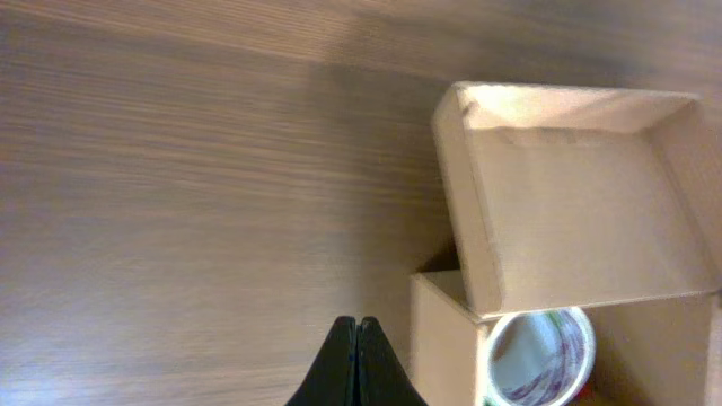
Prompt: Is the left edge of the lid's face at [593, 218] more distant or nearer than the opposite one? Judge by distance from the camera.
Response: Nearer

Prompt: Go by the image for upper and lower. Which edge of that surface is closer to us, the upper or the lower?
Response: Lower

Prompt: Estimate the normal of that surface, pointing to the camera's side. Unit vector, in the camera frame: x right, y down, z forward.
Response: [0.16, -0.39, -0.91]

